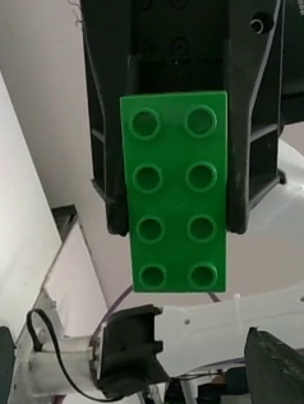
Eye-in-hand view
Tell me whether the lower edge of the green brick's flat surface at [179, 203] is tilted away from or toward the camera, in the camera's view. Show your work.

Normal (right, down, forward): x=-0.06, y=0.23, z=-0.97
Result: Away.

